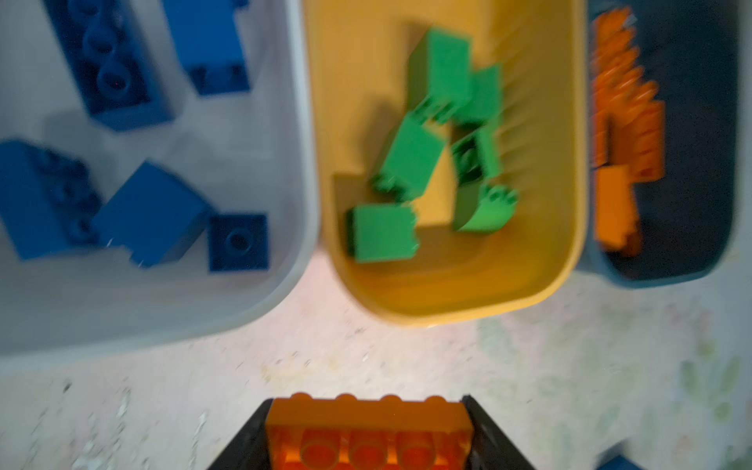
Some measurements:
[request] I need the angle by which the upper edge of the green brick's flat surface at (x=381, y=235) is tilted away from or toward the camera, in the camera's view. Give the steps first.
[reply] Normal (right, down, forward): (0.30, 0.02, -0.95)
Result: Toward the camera by 1 deg
